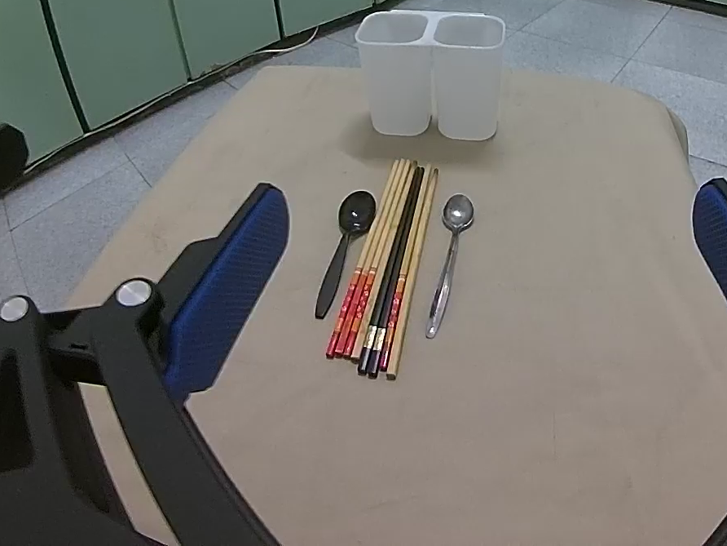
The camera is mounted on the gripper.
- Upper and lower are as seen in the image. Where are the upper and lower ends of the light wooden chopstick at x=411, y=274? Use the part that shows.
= x=434, y=167 and x=389, y=379
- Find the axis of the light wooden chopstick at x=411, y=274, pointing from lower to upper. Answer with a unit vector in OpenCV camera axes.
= (0.24, -0.77, 0.59)
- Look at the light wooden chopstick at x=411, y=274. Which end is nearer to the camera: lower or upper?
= Lower.
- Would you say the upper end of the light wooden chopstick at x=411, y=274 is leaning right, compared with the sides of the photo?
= Yes.
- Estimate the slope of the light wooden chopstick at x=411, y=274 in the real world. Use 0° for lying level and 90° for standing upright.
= 0 deg.
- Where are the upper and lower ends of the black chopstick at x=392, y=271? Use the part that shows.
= x=420, y=166 and x=365, y=375
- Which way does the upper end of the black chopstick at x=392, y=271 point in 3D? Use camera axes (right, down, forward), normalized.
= (0.25, -0.76, 0.59)
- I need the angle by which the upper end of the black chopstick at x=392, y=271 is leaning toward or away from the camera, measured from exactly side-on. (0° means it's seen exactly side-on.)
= Away by 40 deg.
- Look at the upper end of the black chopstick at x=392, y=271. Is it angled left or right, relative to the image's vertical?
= Right.
